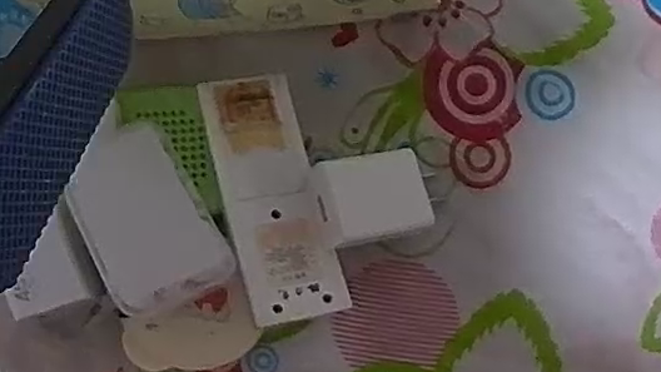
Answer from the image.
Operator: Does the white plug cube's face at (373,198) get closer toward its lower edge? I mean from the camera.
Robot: yes
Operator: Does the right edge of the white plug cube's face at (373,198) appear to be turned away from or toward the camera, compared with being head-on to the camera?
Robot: away
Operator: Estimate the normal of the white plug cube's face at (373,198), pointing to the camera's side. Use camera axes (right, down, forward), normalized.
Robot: x=0.30, y=-0.24, z=-0.92
